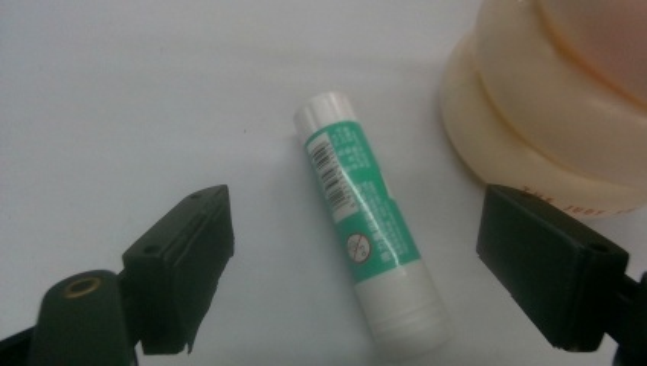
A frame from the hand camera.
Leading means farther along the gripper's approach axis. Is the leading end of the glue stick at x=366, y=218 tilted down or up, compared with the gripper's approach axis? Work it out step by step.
Ends: upper x=317, y=96; lower x=420, y=354
Axis, lower to upper (right, down, forward): x=-0.34, y=-0.90, z=0.27
Fingers: x=0.00, y=-0.30, z=0.95
Result: up
